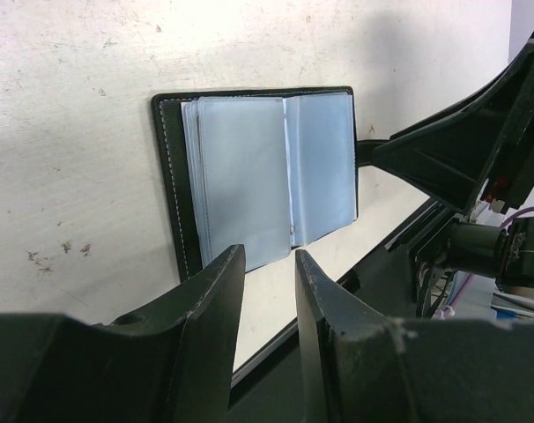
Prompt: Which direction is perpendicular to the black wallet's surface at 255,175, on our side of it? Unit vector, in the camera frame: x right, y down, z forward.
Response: (0.65, 0.16, -0.74)

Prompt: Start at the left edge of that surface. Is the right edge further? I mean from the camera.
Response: yes

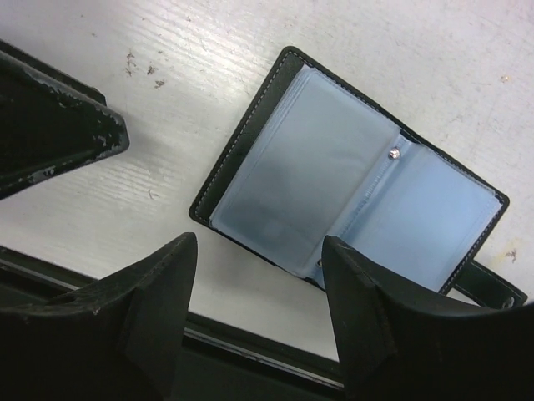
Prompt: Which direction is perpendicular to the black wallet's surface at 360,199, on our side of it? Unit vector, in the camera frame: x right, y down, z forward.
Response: (0.05, 0.20, -0.98)

